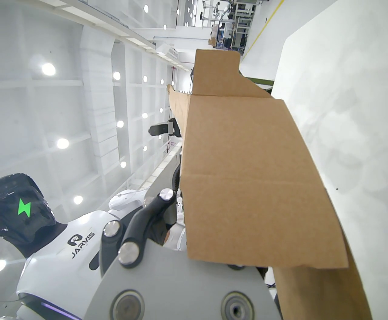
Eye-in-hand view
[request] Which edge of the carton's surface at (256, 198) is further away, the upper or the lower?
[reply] The upper edge.
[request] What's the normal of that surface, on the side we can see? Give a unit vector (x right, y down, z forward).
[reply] (0.03, -0.55, -0.84)
